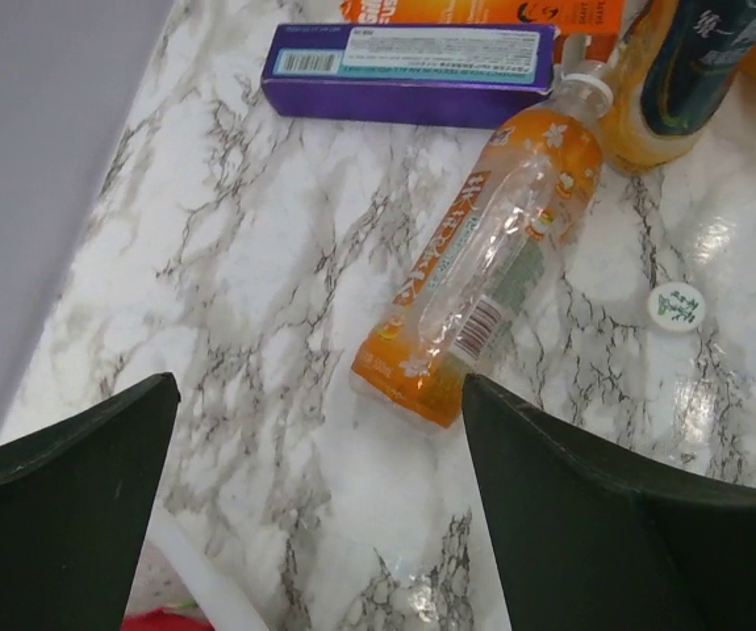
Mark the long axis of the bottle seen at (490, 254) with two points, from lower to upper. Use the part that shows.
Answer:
(394, 413) and (603, 63)
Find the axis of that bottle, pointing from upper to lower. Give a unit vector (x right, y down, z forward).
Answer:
(-0.52, 0.85, -0.09)
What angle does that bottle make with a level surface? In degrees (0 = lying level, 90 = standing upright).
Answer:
4°
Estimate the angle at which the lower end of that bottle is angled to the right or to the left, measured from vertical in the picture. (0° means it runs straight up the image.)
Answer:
left by 31°
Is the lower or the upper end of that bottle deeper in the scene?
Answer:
upper
